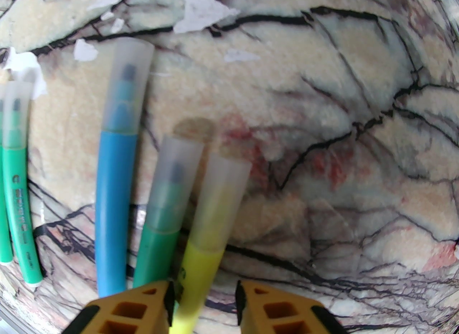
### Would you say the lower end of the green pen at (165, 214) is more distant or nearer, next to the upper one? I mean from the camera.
More distant.

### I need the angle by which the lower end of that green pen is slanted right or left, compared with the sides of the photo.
Left by 13°.

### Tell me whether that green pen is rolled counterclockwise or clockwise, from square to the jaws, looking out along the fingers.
Clockwise.

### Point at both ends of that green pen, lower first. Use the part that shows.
(148, 291) and (184, 136)

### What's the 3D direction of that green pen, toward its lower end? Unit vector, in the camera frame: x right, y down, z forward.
(-0.27, 0.96, 0.11)

